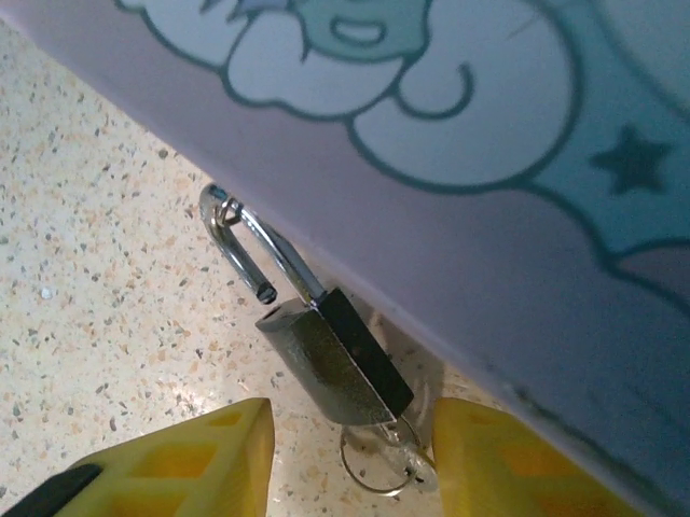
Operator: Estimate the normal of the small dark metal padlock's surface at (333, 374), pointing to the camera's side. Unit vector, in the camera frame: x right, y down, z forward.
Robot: x=-0.47, y=0.38, z=-0.80
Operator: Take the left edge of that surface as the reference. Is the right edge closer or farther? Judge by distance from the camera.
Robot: closer
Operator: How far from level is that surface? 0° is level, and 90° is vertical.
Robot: 36°
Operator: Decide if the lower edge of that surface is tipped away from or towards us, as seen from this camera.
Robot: away from us
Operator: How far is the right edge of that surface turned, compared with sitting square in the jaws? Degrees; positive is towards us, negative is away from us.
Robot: 28
